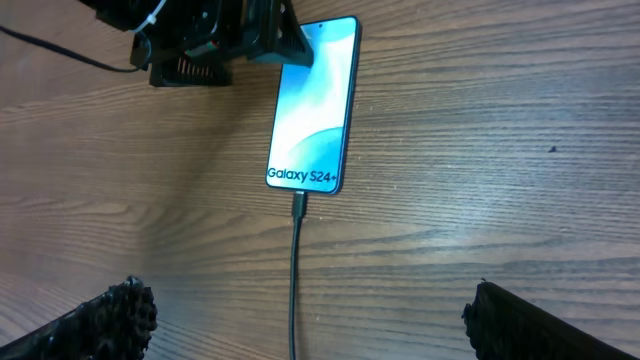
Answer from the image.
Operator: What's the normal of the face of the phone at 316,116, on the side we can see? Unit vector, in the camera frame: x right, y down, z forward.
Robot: [-0.44, -0.12, -0.89]
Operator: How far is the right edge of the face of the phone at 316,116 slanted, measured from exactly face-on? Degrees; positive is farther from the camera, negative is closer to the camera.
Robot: -28
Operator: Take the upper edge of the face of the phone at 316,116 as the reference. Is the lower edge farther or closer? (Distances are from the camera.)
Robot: closer
